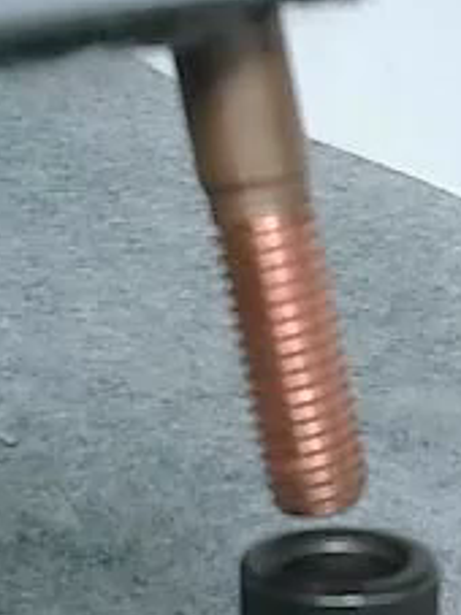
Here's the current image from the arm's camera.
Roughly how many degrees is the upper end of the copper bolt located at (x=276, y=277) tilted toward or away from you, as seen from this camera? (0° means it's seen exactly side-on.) toward by 8°
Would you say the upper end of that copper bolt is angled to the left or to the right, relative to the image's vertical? left
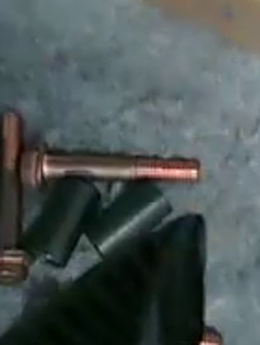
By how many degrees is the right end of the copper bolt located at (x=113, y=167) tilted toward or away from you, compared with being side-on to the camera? toward by 4°
